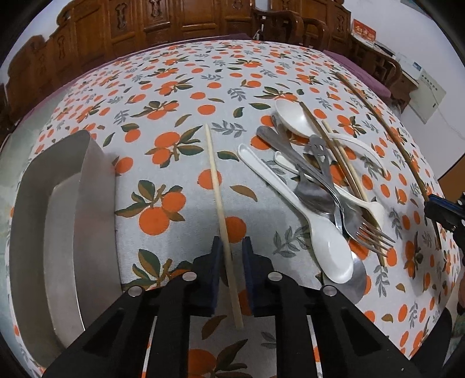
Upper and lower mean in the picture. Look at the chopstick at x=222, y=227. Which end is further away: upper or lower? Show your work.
Ends: lower x=241, y=329; upper x=207, y=123
Axis, upper to lower (right, down, forward): x=0.17, y=0.86, z=-0.47
Result: upper

